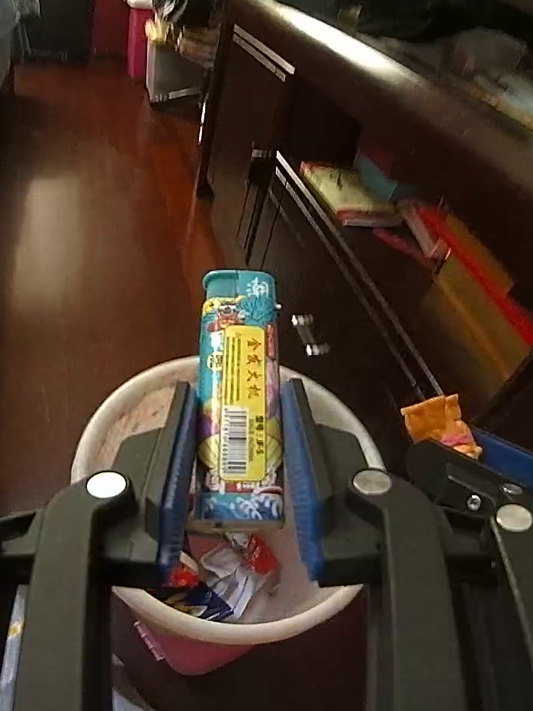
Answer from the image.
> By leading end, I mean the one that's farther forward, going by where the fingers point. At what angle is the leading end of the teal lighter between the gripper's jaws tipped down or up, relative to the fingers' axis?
Up by 32°
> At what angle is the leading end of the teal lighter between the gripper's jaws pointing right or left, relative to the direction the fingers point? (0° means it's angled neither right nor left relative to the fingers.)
0°
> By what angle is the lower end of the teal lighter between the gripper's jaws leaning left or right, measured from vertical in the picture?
0°
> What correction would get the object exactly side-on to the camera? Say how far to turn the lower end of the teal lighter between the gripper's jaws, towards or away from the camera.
Turn it away from the camera by 30°
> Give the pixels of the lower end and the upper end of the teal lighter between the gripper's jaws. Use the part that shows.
(x=239, y=527) and (x=239, y=269)
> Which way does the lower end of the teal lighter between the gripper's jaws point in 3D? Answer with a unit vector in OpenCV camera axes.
(0.03, 0.84, -0.55)
